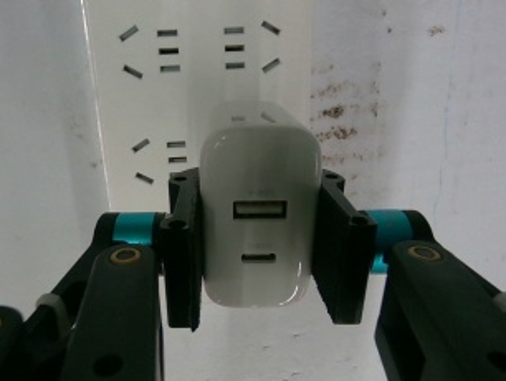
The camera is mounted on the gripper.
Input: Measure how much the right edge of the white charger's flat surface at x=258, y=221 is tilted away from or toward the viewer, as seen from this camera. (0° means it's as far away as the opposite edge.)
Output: away by 7°
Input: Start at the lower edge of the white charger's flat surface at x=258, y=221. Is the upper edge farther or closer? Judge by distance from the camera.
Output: closer
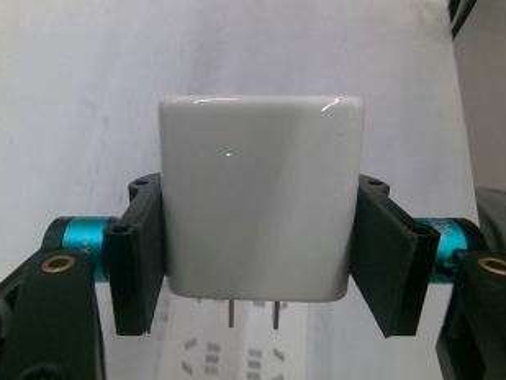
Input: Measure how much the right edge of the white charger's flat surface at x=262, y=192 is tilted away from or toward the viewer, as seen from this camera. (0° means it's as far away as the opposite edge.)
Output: away by 3°
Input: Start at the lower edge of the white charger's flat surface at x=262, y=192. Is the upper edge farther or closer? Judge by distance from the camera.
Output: closer
